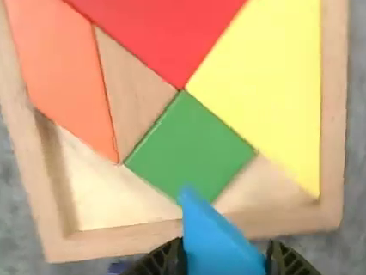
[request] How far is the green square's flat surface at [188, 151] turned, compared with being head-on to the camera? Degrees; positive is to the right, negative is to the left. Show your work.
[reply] Normal (right, down, forward): x=0.07, y=0.21, z=-0.98
Result: 5
